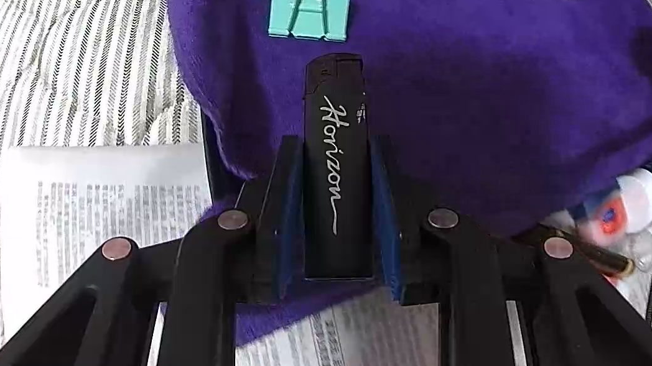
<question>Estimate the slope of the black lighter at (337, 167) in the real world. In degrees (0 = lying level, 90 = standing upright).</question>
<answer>4°.</answer>
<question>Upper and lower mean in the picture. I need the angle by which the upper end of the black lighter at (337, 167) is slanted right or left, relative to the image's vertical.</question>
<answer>0°.</answer>
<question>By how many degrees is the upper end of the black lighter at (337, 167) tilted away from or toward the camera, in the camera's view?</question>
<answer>Away by 16°.</answer>
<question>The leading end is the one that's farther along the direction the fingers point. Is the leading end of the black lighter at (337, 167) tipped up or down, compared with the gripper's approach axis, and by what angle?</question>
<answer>Up by 42°.</answer>
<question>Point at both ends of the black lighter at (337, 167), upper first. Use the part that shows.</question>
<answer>(336, 53) and (338, 281)</answer>
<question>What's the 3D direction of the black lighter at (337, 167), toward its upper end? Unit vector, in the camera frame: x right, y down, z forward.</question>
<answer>(0.00, -0.98, 0.21)</answer>
